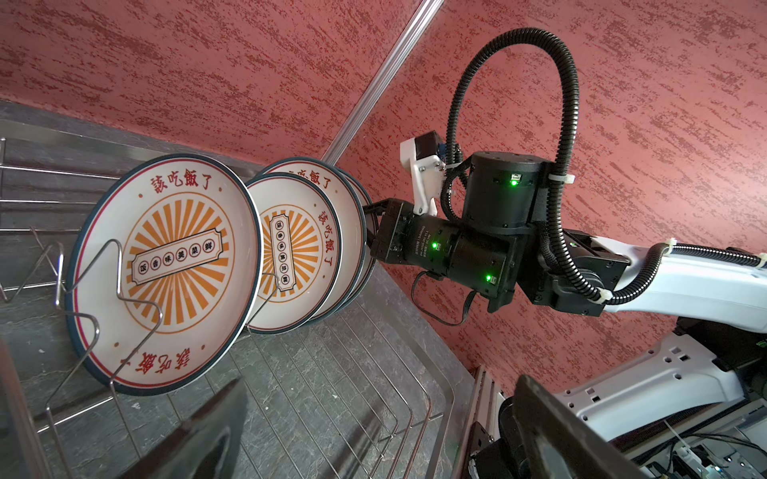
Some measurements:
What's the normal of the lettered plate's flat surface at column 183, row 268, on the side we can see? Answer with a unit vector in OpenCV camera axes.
x=-0.16, y=-0.18, z=-0.97
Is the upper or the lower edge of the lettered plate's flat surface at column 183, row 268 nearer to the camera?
lower
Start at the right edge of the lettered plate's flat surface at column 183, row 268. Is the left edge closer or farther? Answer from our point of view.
farther
